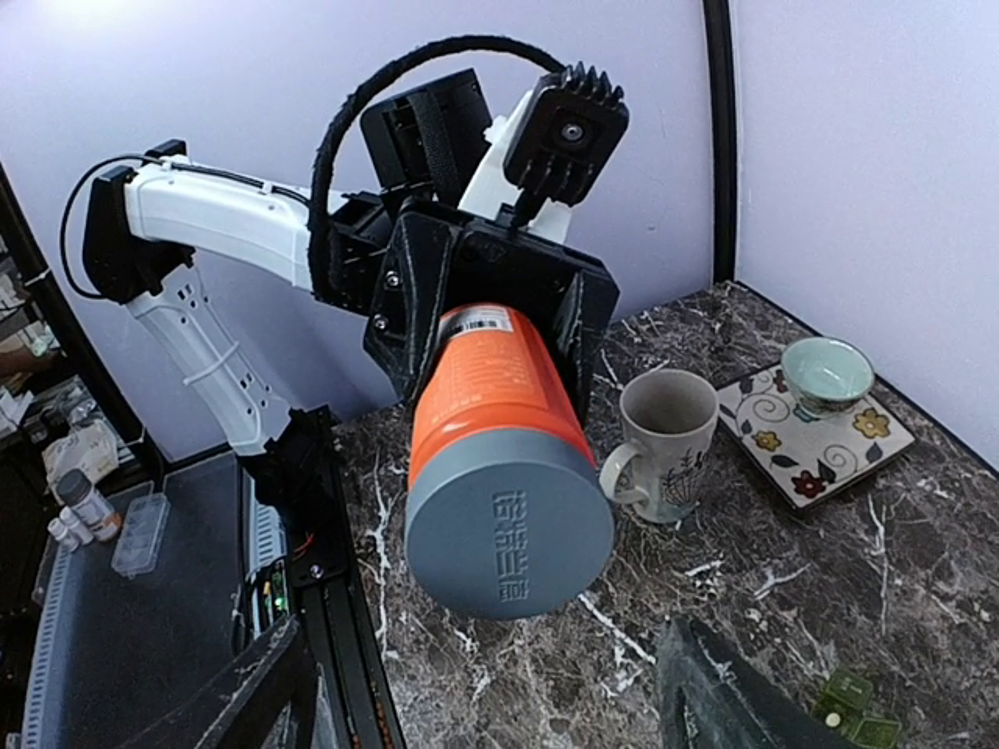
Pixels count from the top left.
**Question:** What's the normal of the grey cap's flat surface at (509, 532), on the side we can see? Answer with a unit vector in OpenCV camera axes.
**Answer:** (0.09, 0.33, -0.94)

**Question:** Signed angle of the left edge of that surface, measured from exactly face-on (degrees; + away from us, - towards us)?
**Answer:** -8

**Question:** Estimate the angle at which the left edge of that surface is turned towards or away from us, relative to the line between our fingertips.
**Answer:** Towards by 4°.

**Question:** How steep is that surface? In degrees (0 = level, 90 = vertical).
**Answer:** 73°.

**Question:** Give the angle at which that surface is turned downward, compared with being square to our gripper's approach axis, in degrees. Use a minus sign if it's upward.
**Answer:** -6

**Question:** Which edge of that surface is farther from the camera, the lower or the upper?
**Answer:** Lower.

